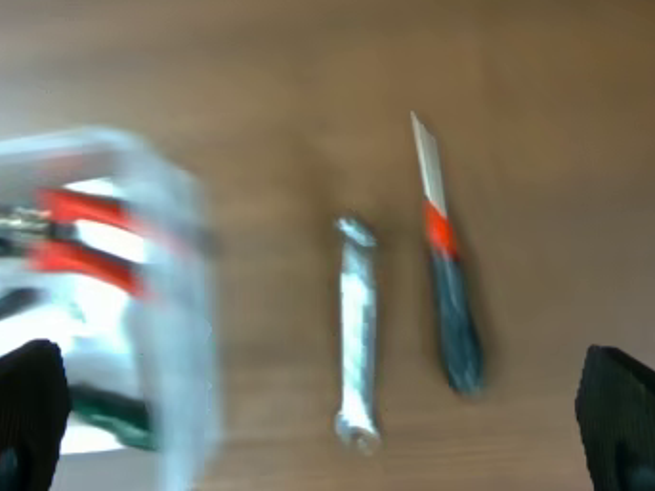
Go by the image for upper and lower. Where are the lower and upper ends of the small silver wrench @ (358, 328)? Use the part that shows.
(358, 451) and (357, 216)
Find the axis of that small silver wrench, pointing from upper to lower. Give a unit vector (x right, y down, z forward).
(0.00, 1.00, 0.01)
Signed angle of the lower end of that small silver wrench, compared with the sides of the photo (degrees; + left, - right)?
0
